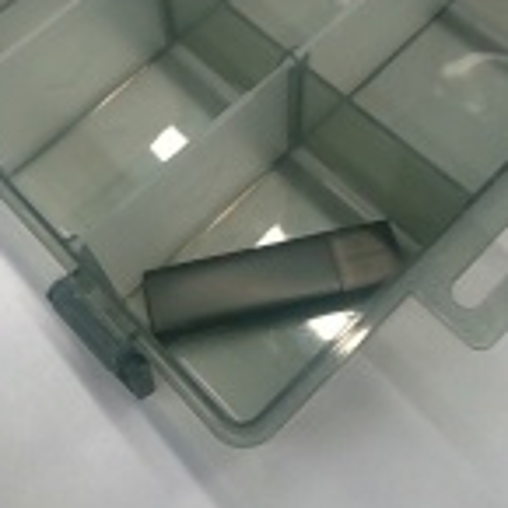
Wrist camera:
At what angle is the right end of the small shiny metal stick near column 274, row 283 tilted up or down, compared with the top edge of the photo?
13° up

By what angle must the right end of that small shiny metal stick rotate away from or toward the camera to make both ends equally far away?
Turn it 7° toward the camera

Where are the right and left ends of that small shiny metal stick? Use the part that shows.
column 404, row 252 and column 147, row 313

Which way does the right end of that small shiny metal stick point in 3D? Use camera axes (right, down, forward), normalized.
[0.97, -0.23, 0.09]

